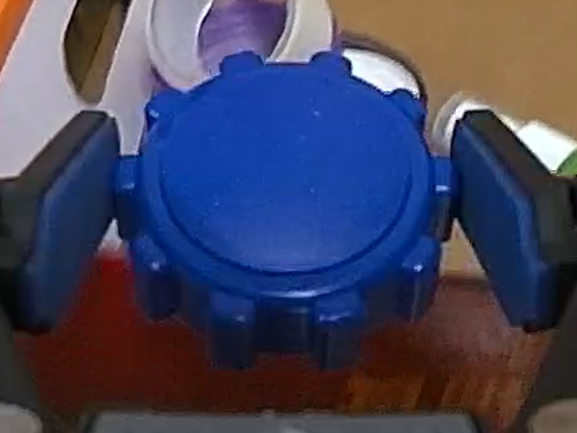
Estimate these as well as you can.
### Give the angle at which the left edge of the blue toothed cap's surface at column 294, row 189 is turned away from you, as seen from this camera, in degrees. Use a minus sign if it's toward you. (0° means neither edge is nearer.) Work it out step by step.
Normal (right, down, forward): x=-0.02, y=-0.47, z=-0.88
Result: 1

